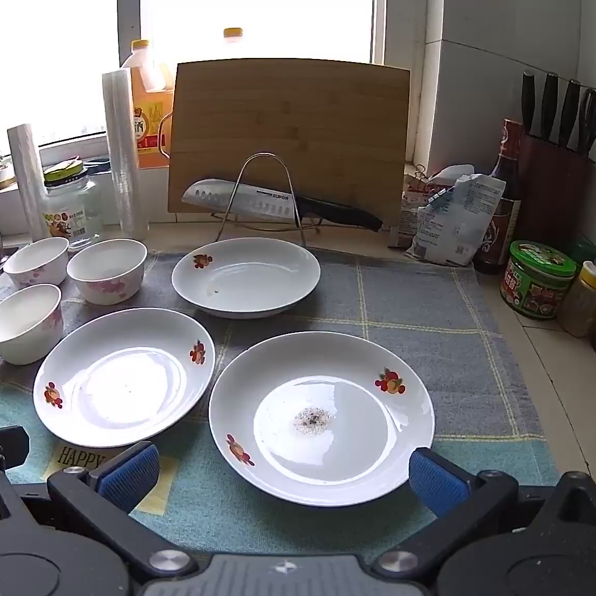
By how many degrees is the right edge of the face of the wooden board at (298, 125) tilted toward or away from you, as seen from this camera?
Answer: 4 degrees toward me
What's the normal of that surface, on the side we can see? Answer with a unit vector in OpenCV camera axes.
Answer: [-0.07, 0.25, -0.97]
